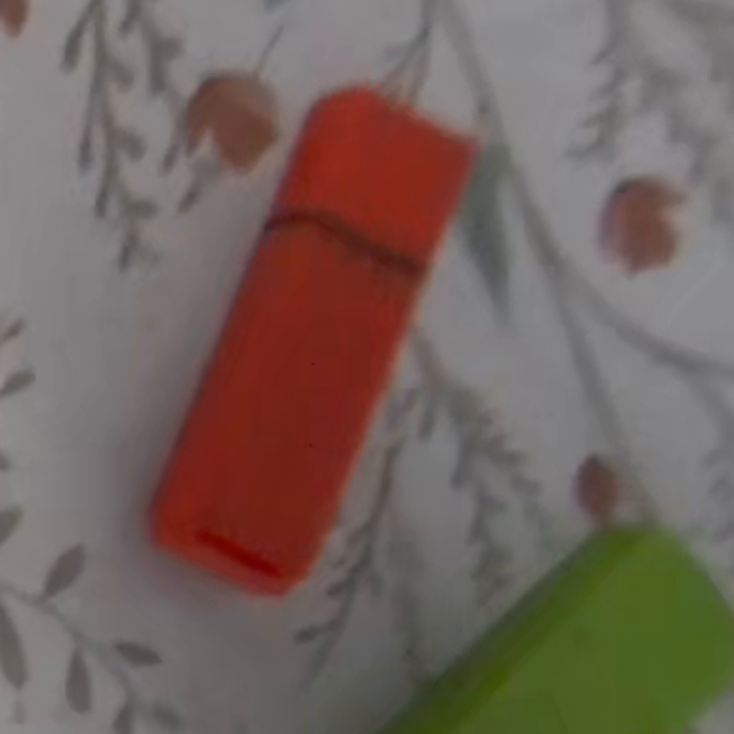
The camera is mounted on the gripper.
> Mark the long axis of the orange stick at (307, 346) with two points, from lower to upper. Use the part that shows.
(214, 578) and (410, 93)
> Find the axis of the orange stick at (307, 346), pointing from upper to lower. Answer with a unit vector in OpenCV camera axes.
x=-0.29, y=0.89, z=-0.34
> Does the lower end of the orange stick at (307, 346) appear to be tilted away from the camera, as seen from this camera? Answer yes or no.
no
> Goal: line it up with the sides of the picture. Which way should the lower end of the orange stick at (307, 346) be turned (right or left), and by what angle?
turn it 22 degrees right
